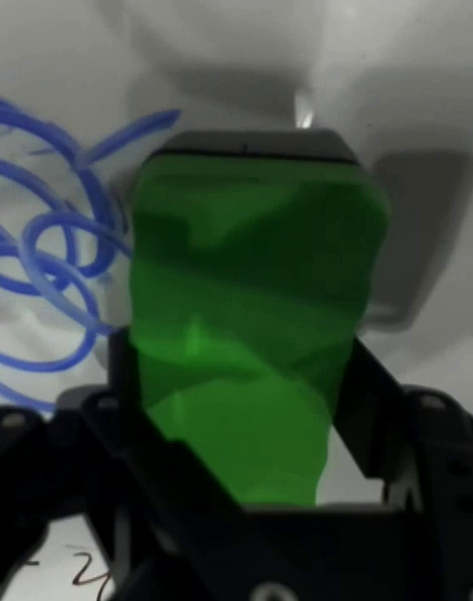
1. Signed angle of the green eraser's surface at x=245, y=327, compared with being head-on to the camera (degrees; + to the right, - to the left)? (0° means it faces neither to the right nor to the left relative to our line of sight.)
9
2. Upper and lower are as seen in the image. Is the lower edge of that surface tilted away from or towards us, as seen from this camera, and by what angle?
27° away from us
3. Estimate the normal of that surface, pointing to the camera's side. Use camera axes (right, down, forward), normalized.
[0.13, 0.41, -0.90]
